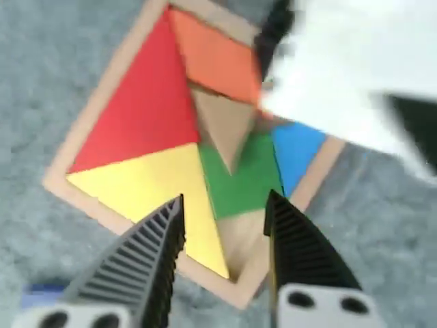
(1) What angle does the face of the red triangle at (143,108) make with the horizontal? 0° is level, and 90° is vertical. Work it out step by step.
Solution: Normal (right, down, forward): x=-0.12, y=0.00, z=-0.99
Up: x=-0.08, y=0.02, z=-1.00
Result: 2°.
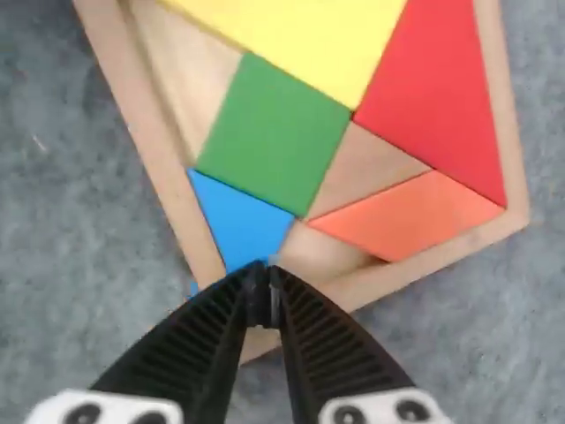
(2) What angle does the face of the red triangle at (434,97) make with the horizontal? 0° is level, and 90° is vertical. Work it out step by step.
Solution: Normal (right, down, forward): x=0.27, y=0.16, z=-0.95
Up: x=0.27, y=0.16, z=-0.95
Result: 0°.
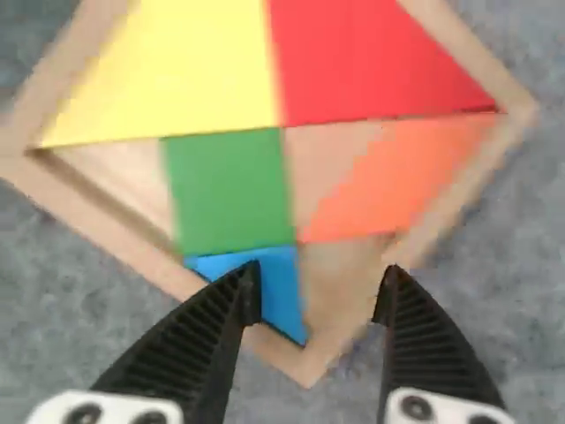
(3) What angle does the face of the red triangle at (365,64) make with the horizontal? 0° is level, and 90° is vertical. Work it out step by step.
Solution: Normal (right, down, forward): x=0.11, y=0.16, z=-0.98
Up: x=0.12, y=0.16, z=-0.98
Result: 0°.
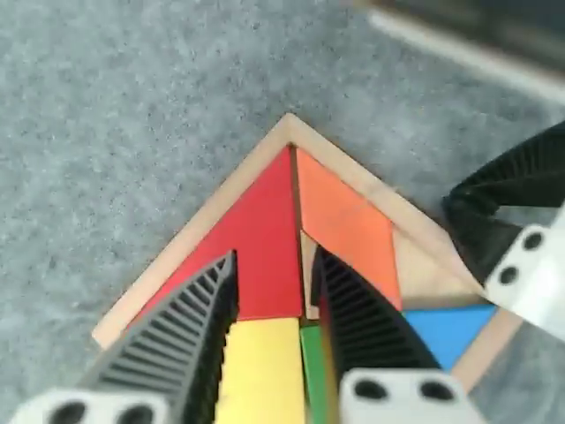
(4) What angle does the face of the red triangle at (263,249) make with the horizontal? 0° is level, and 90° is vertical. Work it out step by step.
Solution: Normal (right, down, forward): x=-0.11, y=-0.21, z=-0.97
Up: x=-0.09, y=-0.19, z=-0.98
Result: 2°.
